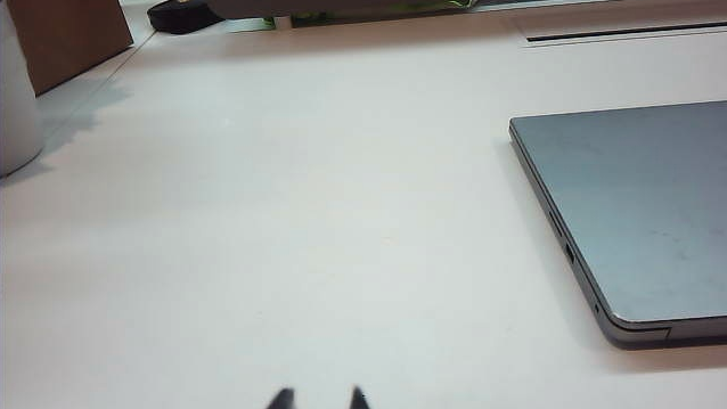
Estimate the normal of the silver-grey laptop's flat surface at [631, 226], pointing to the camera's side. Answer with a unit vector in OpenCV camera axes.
[-0.10, -0.81, -0.58]
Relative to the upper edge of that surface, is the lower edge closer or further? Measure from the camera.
closer
